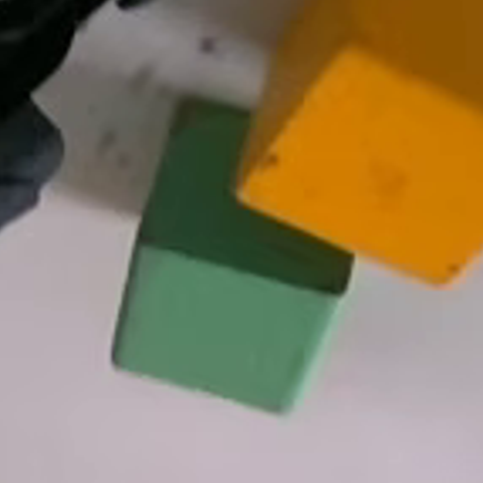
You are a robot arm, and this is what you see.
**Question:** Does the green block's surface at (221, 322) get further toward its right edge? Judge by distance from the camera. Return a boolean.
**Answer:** False

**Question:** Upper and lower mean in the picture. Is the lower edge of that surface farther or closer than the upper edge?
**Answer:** Farther

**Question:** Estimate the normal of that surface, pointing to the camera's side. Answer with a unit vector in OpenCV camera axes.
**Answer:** [-0.18, 0.69, -0.70]

